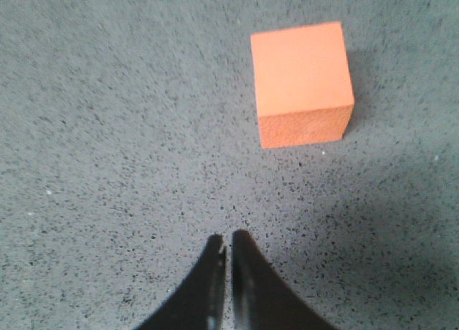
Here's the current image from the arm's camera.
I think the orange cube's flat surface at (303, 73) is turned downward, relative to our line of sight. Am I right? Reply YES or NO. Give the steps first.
Normal (right, down, forward): x=-0.15, y=-0.31, z=-0.94
Result: NO

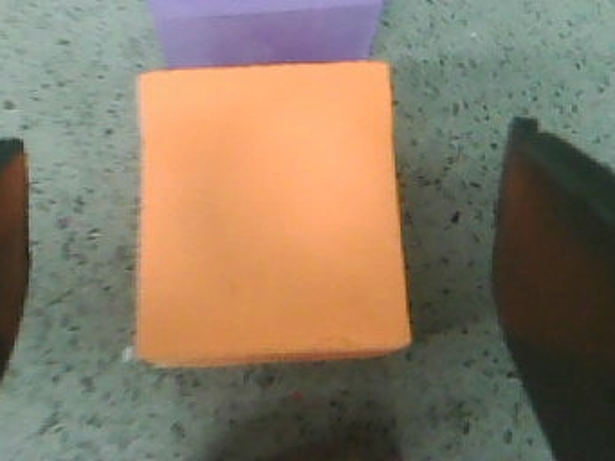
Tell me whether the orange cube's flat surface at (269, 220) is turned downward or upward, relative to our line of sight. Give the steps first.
Normal (right, down, forward): x=0.02, y=-0.17, z=-0.99
Result: Up

